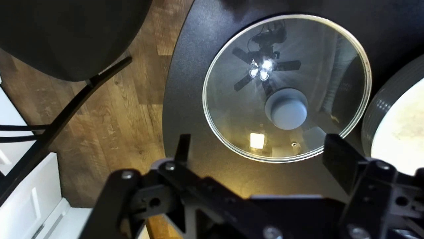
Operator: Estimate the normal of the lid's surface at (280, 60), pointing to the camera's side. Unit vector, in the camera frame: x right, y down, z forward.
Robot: [-0.11, 0.53, -0.84]
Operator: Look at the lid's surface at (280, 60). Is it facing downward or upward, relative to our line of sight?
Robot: Downward
